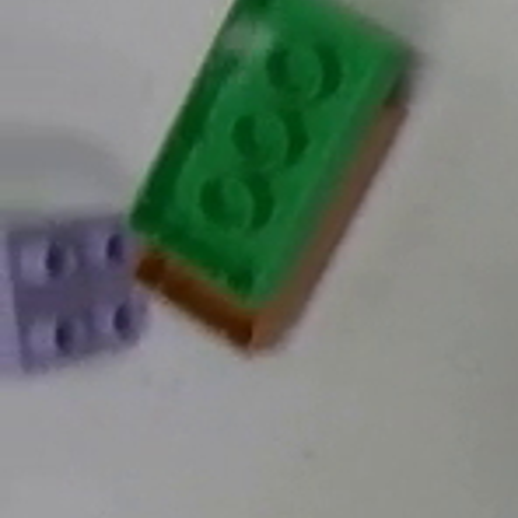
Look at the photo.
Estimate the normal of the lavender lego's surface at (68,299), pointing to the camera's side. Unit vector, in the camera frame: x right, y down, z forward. (0.68, 0.07, -0.73)
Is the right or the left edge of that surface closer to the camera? The left edge
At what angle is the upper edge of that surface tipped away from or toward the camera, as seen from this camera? 6° toward the camera
